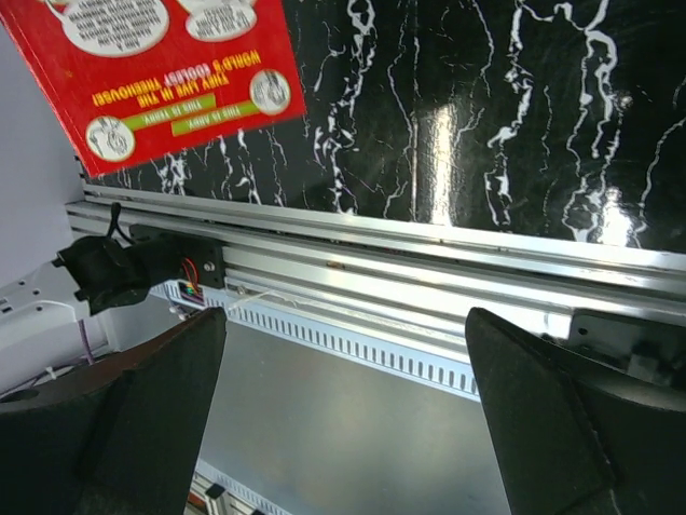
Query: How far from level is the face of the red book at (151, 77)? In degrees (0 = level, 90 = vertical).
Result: 52°
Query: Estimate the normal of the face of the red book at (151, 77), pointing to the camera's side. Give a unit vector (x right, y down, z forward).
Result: [0.32, 0.45, -0.84]
